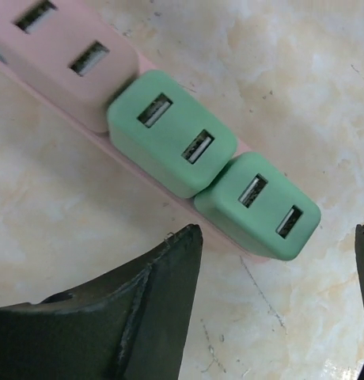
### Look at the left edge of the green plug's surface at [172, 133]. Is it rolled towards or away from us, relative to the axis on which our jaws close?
Towards

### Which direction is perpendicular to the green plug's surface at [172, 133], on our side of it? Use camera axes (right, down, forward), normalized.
[0.10, -0.06, -0.99]

